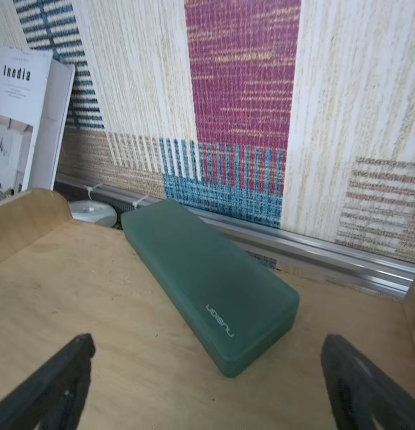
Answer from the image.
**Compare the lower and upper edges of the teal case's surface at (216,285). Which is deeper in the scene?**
the upper edge

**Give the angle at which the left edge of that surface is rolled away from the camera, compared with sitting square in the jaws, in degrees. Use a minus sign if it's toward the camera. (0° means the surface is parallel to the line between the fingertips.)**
3

